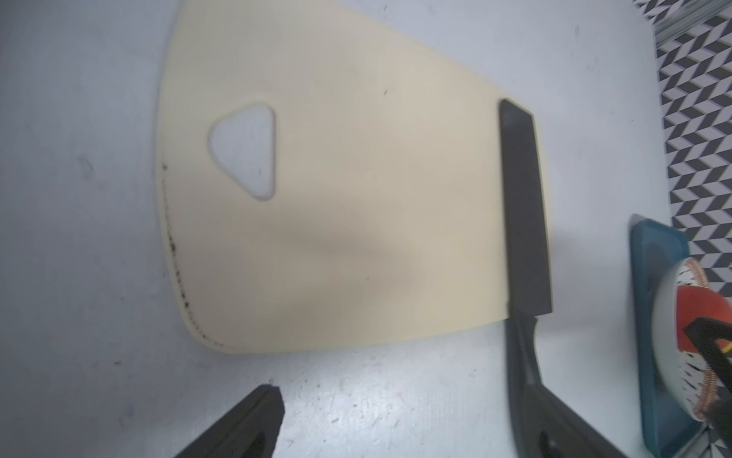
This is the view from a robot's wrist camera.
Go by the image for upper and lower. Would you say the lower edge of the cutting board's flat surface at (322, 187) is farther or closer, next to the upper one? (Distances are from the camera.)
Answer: Closer
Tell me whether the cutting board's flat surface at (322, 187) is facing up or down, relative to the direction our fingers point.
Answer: Up
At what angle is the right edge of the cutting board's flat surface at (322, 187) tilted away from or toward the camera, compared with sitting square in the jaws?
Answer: 29° away
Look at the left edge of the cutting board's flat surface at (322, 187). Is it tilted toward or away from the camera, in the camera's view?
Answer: Toward
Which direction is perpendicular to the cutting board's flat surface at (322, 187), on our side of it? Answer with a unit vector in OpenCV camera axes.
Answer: x=0.46, y=-0.14, z=-0.88
